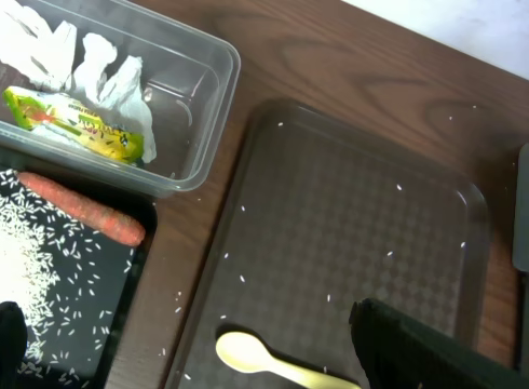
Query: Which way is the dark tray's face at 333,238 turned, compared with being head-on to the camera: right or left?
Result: Right
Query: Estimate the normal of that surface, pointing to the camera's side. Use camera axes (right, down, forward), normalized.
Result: (0.37, -0.19, -0.91)
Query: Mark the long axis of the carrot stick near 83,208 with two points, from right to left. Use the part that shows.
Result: 142,240 and 18,173
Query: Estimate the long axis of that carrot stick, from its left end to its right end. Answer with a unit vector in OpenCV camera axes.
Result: (0.88, 0.46, 0.12)
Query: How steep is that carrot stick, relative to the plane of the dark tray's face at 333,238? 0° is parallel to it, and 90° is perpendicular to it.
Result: 7°
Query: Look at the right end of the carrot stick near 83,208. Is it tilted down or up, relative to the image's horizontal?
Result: Down
